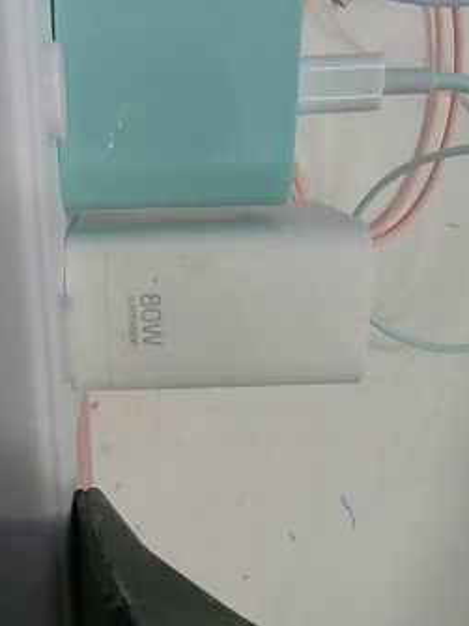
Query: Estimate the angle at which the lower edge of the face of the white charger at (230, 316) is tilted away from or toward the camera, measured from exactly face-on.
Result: 14° away
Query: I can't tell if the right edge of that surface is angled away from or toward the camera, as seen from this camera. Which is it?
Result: away
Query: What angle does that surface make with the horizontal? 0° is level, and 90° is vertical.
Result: 35°
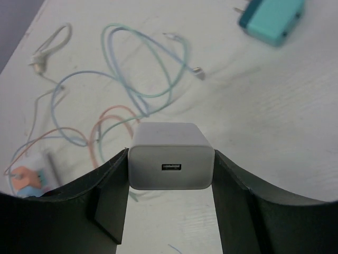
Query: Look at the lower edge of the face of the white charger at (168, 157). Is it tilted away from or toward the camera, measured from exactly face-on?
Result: away
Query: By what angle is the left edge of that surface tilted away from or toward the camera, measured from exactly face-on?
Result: 1° away
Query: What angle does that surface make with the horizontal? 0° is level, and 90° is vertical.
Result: 35°
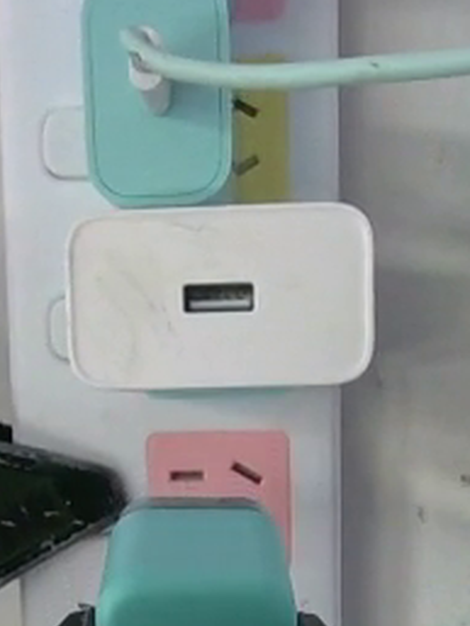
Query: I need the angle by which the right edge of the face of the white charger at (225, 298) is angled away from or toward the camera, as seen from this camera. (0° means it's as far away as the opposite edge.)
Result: 8° toward
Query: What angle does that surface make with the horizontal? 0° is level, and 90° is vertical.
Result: 38°
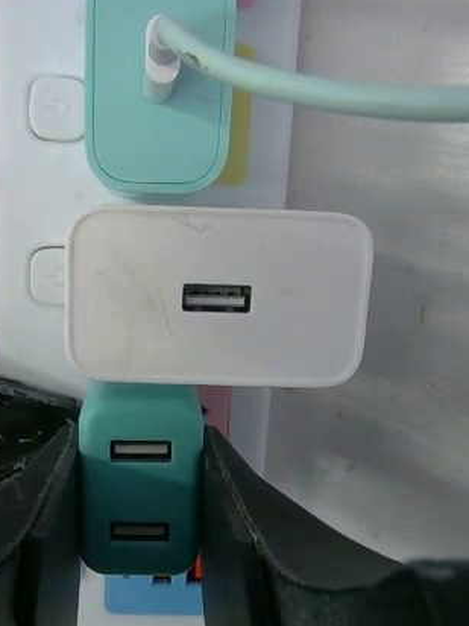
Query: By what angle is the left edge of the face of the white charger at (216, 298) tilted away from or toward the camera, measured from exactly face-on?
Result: 3° toward
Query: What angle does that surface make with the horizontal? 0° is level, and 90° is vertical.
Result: 36°
